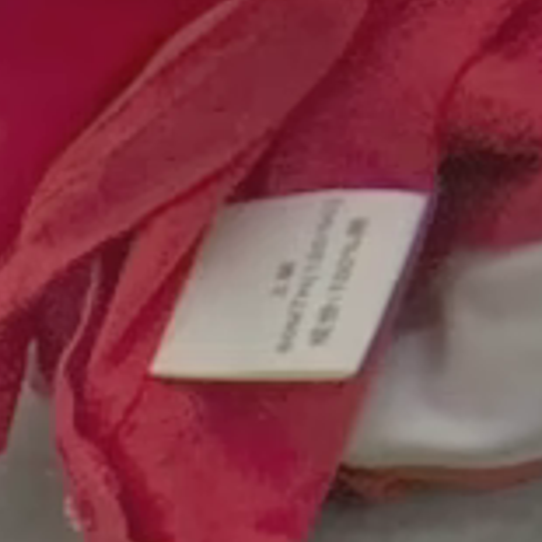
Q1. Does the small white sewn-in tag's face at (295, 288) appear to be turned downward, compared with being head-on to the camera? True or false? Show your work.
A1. Normal (right, down, forward): (-0.48, -0.27, -0.83)
Result: False

